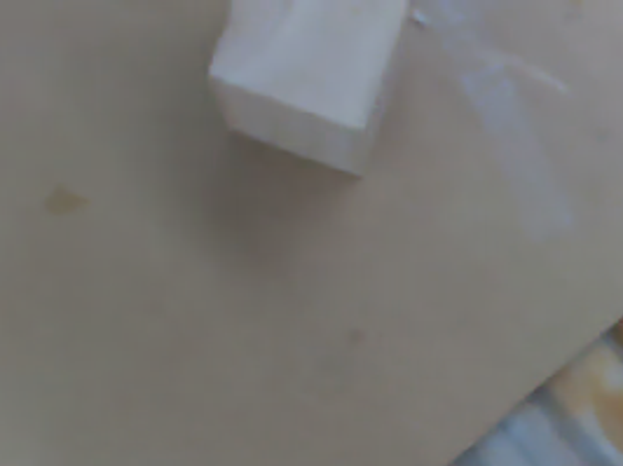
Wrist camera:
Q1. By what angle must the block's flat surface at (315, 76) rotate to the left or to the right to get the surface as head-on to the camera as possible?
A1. turn it right by 2 degrees

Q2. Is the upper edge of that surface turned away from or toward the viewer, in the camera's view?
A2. away

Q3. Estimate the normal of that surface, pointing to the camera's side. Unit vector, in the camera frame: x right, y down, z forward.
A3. (-0.04, -0.20, -0.98)

